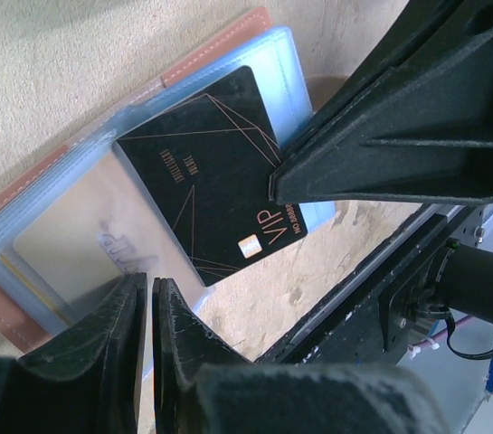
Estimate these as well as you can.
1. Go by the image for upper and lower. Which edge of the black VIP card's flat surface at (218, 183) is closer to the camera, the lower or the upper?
The upper edge
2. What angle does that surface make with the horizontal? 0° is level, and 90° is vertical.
30 degrees
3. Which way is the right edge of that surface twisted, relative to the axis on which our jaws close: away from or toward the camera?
Away from the camera
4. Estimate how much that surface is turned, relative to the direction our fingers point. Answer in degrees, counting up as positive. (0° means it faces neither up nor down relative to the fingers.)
18
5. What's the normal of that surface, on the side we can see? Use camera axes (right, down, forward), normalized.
(0.32, 0.50, -0.81)
